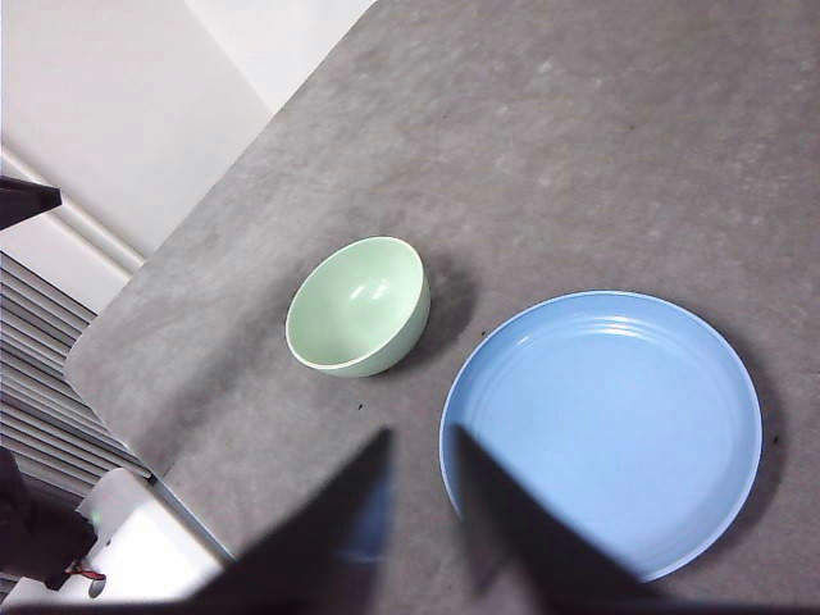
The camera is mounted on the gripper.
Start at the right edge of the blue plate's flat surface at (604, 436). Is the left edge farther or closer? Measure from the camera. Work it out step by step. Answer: Normal (right, down, forward): x=-0.44, y=-0.52, z=-0.73
Result: farther
